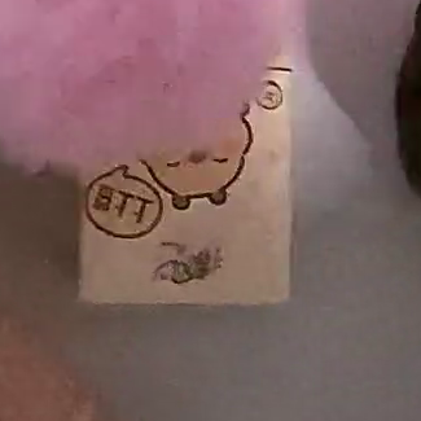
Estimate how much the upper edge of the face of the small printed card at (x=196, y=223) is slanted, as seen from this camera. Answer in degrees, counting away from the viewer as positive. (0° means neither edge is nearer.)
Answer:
-4
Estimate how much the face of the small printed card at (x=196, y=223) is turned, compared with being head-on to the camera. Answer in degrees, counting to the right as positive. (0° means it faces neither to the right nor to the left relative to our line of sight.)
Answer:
8
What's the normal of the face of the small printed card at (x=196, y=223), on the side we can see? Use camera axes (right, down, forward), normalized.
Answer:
x=0.16, y=0.05, z=-0.99
